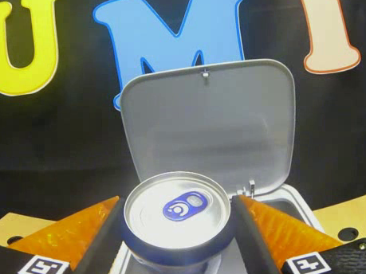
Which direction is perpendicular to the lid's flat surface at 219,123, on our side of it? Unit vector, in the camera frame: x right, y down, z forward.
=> (-0.02, 0.46, -0.89)
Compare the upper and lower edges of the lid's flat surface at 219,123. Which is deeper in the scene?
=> Lower
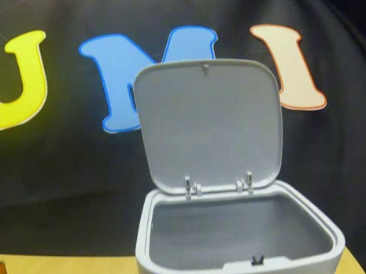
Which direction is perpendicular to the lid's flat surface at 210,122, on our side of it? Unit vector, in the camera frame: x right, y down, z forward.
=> (0.10, 0.22, -0.97)
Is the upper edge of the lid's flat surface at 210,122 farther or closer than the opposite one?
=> Closer
